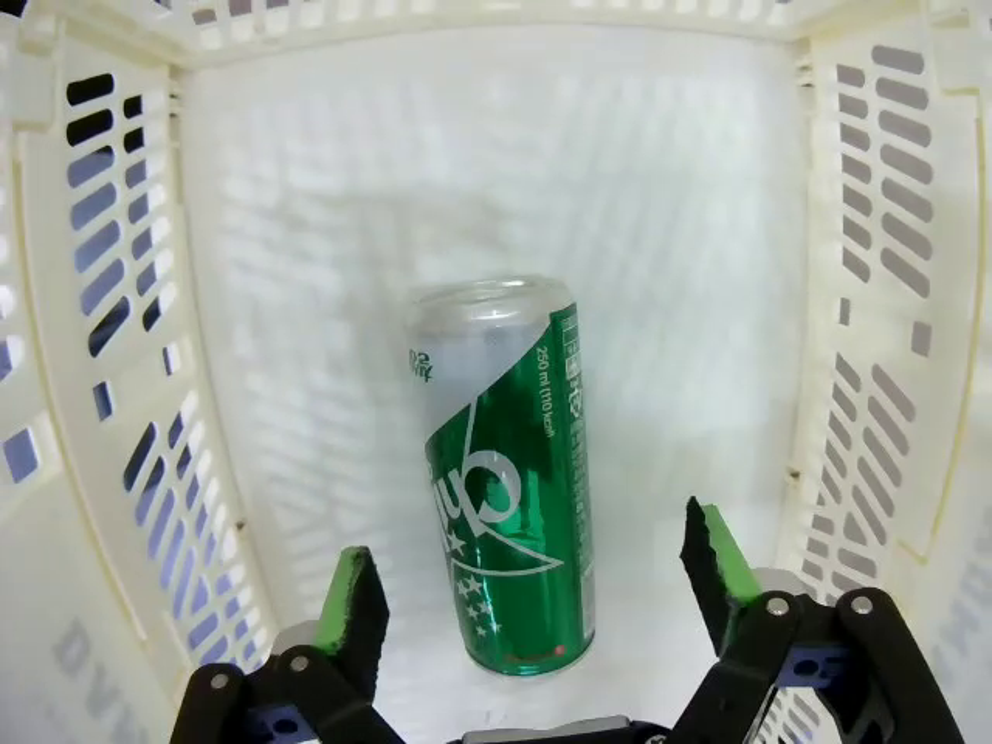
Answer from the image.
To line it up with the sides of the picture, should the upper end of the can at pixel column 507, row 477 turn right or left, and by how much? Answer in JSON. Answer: {"turn": "right", "degrees": 6}
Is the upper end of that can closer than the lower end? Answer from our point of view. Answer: yes
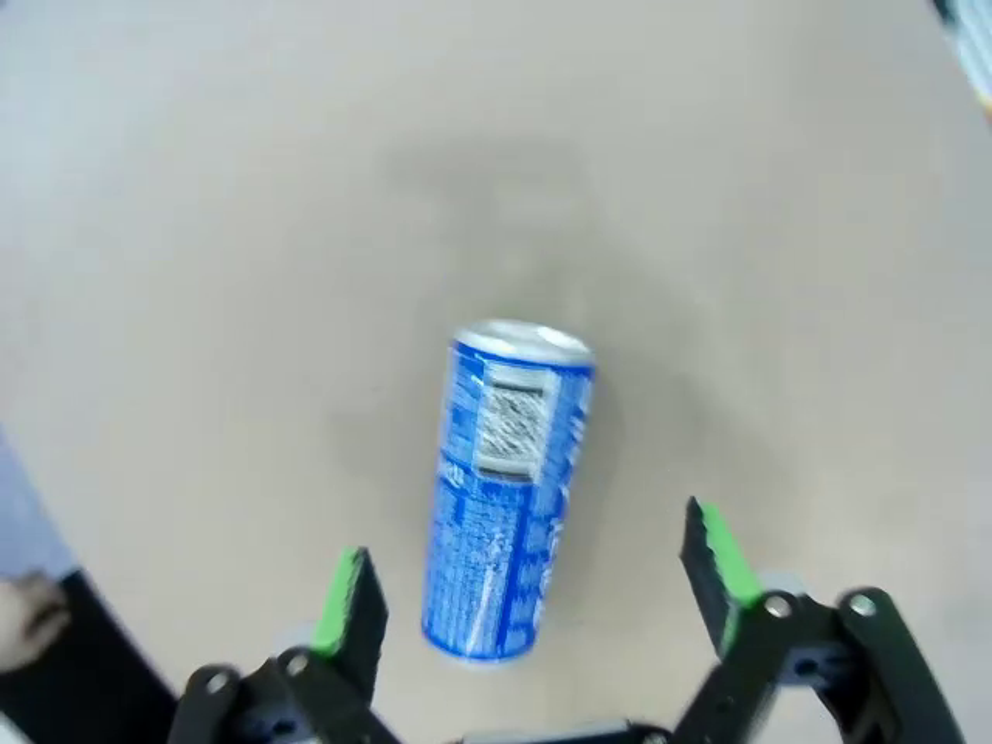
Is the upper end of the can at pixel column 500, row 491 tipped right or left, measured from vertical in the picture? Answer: right
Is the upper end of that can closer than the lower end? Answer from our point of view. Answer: yes
